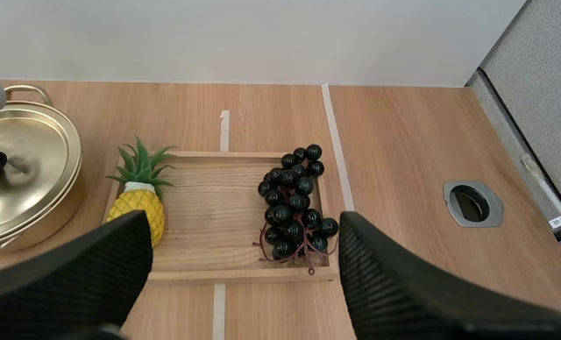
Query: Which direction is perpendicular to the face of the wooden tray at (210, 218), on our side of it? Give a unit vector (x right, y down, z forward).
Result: x=0.09, y=-0.50, z=-0.86
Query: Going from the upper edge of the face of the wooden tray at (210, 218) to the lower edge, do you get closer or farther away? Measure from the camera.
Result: Closer
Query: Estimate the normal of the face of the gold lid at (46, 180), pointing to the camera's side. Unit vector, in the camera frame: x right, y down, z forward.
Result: x=0.12, y=-0.52, z=-0.85
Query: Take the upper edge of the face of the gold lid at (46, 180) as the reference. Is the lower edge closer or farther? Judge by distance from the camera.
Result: Closer
